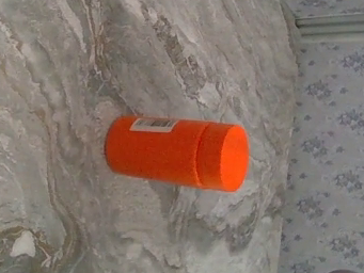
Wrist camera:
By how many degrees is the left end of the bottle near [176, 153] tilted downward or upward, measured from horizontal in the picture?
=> 7° up
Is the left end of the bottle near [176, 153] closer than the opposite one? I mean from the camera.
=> No
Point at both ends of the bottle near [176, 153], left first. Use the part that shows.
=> [104, 144] and [249, 162]
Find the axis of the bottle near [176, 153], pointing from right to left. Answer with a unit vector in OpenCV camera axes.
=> x=-0.88, y=-0.08, z=0.48
